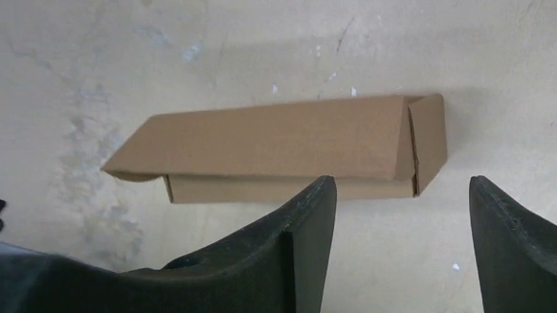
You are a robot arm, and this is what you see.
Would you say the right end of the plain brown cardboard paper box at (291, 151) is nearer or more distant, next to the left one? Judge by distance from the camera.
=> Nearer.
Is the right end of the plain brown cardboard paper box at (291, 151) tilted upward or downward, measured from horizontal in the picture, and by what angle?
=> 3° upward.
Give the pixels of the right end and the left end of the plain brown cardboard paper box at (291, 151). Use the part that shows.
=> (446, 143) and (102, 162)
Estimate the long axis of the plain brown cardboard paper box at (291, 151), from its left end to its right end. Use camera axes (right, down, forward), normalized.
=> (0.85, -0.04, -0.53)
